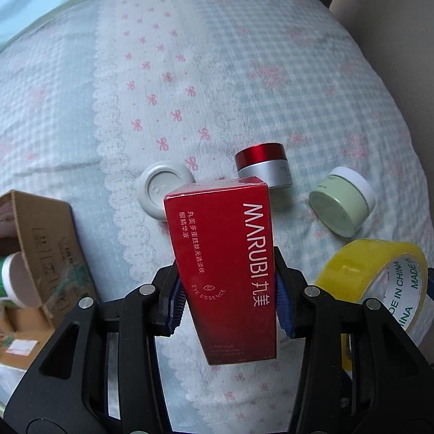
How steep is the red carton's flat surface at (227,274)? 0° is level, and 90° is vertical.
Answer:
16°
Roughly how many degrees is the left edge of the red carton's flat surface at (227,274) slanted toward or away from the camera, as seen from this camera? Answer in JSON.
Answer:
{"direction": "none", "degrees": 0}
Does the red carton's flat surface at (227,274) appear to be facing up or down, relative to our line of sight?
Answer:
down
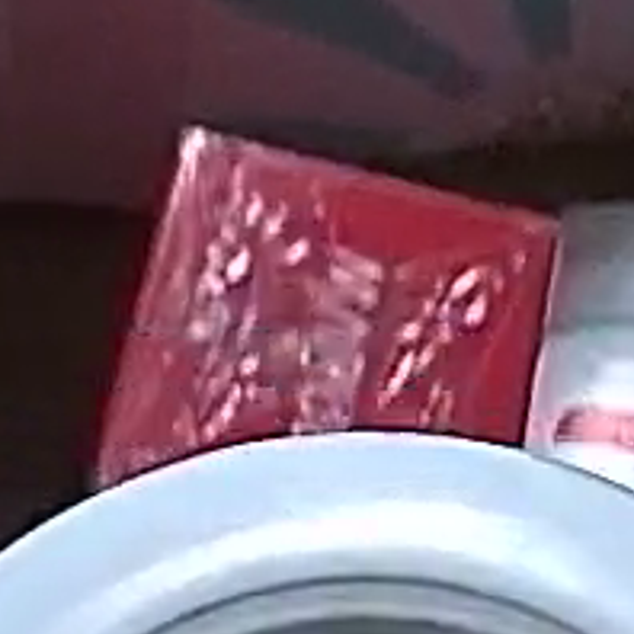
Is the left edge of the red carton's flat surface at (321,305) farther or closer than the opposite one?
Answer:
closer
